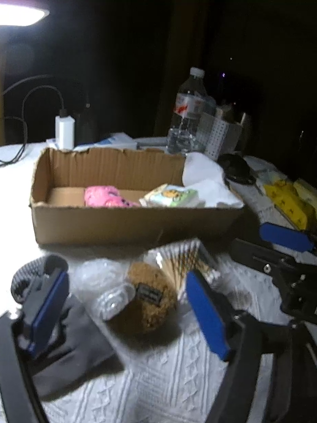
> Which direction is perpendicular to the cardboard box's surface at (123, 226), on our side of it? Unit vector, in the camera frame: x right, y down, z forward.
x=0.24, y=0.77, z=-0.59
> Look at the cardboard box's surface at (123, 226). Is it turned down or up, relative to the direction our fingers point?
Down
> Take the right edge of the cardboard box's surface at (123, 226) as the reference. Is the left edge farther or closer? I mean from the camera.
Closer
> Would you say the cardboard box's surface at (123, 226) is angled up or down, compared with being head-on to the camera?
Down
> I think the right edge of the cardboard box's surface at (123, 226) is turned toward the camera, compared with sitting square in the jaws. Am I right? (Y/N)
N
